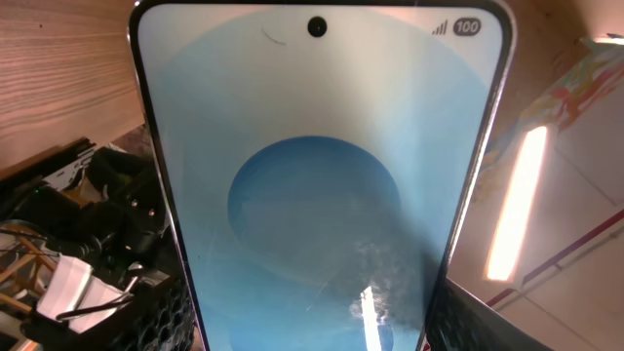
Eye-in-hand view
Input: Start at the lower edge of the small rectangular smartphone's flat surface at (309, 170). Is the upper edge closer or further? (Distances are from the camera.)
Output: closer
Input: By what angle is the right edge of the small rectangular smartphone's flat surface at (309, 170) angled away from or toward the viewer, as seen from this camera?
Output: 3 deg toward the viewer
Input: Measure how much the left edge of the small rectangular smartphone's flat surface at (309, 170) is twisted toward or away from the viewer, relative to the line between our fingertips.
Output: 2 deg away from the viewer
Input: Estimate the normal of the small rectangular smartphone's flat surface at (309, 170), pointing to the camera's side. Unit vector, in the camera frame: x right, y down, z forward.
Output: (-0.04, 0.42, -0.91)
